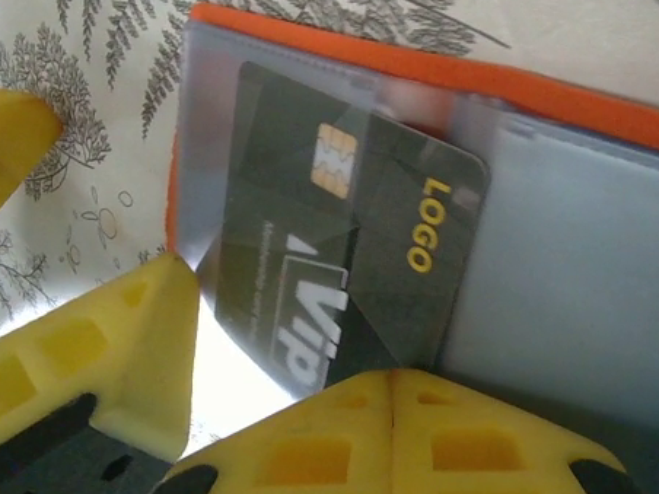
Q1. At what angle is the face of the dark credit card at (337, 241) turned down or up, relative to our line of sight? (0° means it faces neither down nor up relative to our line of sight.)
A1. 16° down.

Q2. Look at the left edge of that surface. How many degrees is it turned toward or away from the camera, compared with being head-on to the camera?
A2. 41° away.

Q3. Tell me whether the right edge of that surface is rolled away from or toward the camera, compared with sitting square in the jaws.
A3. Toward.

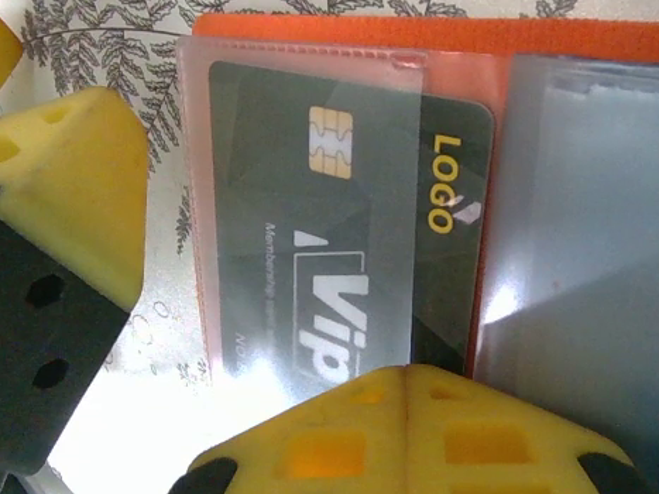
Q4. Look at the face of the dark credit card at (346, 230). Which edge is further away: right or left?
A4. Left.

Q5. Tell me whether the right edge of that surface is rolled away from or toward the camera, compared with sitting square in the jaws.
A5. Toward.

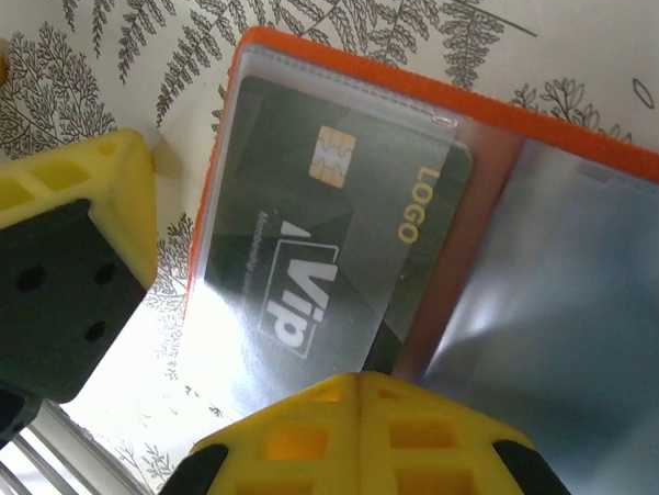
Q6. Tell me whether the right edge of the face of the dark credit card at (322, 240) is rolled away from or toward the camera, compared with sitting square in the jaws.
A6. Toward.

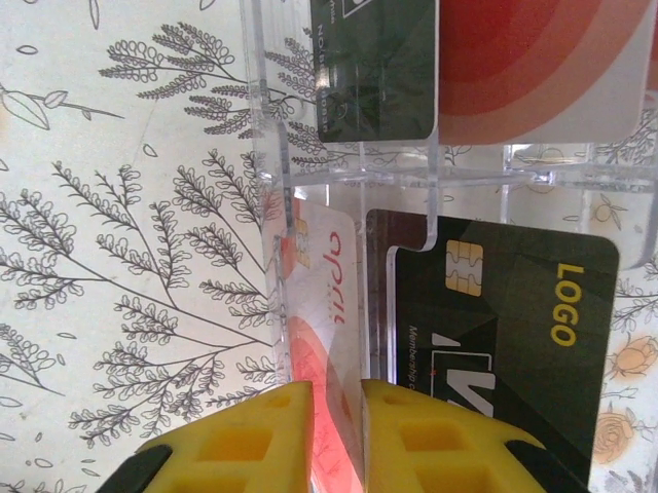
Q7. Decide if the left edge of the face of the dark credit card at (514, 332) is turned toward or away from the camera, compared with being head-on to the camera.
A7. Away.

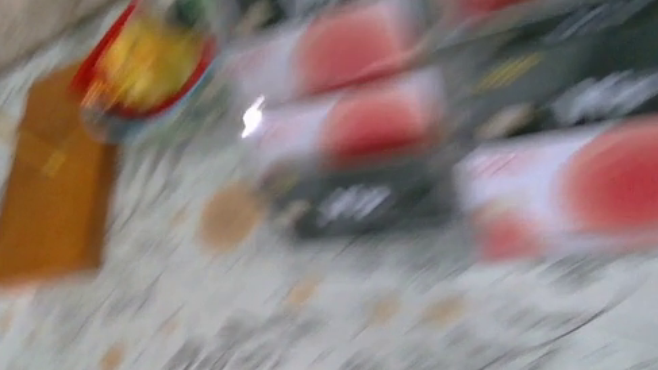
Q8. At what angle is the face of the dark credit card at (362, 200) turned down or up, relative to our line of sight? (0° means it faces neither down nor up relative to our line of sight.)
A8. 46° down.

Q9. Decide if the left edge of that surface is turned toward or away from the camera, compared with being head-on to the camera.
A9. Away.

